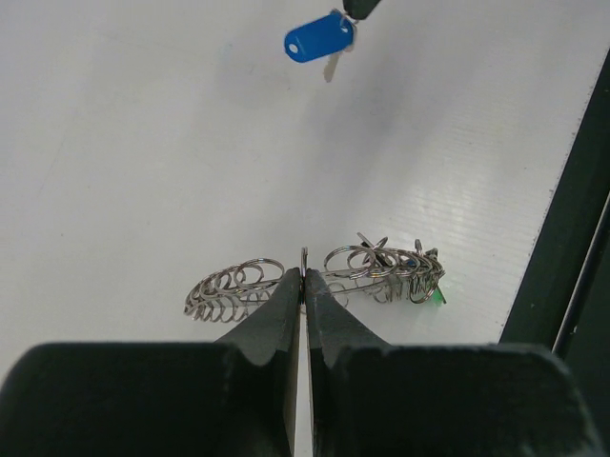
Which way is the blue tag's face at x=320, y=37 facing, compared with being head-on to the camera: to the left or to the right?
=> To the left.
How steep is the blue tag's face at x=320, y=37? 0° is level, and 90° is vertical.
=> 43 degrees.
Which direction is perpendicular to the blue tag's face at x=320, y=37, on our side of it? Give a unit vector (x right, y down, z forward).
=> (-0.37, 0.52, -0.77)
